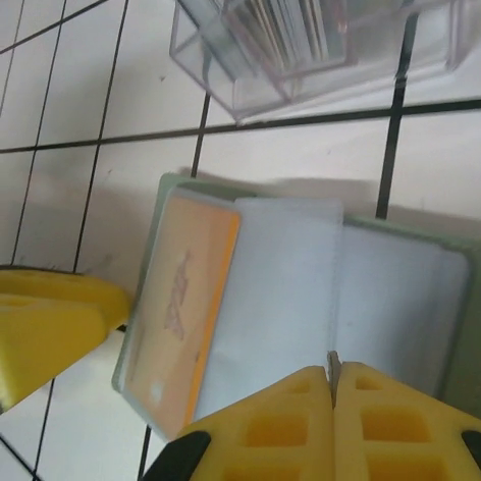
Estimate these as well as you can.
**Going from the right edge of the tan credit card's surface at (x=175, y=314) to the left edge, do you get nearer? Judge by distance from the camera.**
no

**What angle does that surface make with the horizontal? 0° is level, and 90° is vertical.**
5 degrees

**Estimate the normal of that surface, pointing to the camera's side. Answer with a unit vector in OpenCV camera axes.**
[-0.78, -0.14, -0.61]

